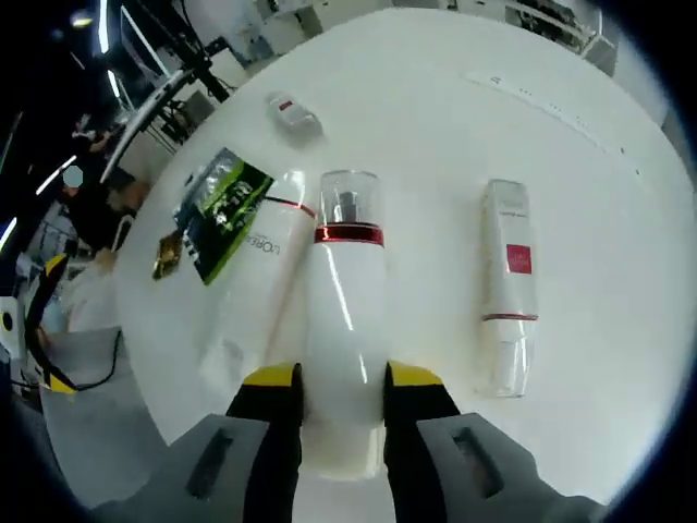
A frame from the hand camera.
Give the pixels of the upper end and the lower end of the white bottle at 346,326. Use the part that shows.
349,171 and 342,478
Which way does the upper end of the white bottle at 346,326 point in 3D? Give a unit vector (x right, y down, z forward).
(0.02, -0.95, 0.31)
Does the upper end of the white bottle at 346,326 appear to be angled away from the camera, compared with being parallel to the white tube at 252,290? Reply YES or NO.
YES
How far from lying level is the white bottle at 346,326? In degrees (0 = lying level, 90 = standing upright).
1°.
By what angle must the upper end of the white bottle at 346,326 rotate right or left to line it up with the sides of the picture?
Turn it left by 1°.
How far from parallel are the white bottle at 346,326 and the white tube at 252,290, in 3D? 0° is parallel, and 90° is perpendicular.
26°.
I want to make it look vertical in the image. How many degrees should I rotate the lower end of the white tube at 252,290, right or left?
Turn it right by 20°.
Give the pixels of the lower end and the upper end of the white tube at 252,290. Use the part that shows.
217,411 and 304,174
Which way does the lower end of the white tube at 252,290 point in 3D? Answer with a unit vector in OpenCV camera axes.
(-0.39, 0.92, -0.06)
